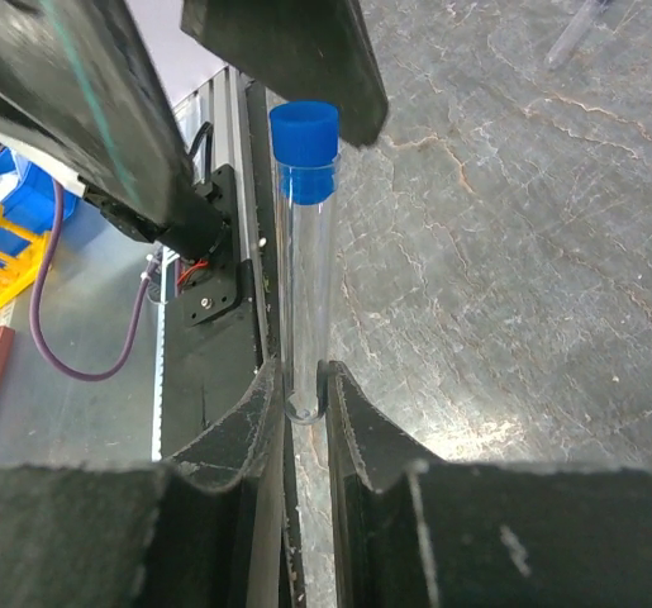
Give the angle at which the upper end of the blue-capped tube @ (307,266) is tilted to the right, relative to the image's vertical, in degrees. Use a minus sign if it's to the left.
1
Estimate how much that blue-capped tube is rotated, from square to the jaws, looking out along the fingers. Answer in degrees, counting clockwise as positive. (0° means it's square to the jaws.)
2
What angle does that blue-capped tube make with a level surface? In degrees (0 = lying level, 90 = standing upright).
50 degrees
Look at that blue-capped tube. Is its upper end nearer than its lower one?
yes
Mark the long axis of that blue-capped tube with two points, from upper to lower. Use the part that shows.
(311,101) and (303,423)
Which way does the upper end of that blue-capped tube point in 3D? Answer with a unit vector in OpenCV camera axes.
x=0.04, y=-0.76, z=-0.65
